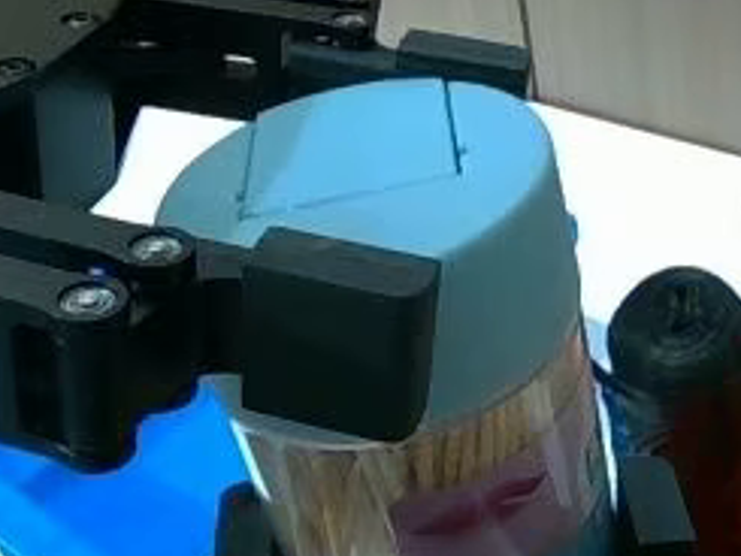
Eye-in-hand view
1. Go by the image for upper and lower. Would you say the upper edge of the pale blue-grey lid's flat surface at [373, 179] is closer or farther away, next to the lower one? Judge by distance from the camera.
farther away
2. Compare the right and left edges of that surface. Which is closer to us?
right
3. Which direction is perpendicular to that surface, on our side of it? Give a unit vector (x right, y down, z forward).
(-0.16, -0.80, -0.57)
